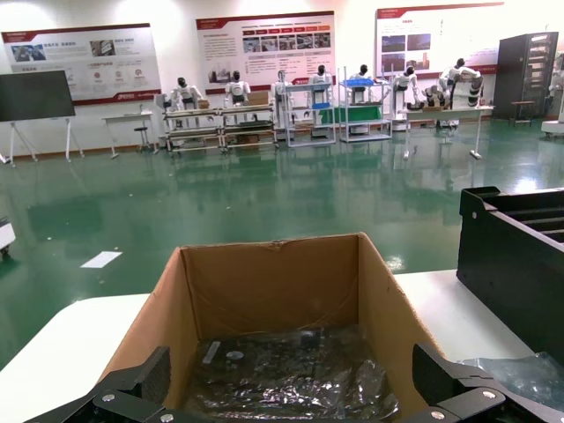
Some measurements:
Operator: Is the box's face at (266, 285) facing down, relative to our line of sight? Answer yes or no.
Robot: Yes
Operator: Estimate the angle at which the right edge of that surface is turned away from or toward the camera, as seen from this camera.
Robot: 2 degrees toward the camera
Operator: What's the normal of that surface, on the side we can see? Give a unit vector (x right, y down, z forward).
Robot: x=0.00, y=0.30, z=-0.95
